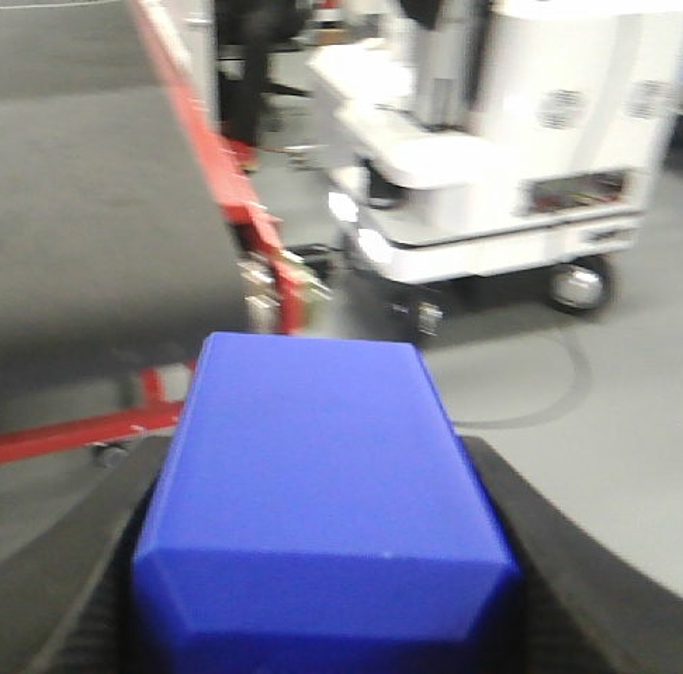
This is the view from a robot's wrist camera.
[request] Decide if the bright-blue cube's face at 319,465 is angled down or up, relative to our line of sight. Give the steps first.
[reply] Normal (right, down, forward): x=0.09, y=-0.90, z=-0.42
Result: up
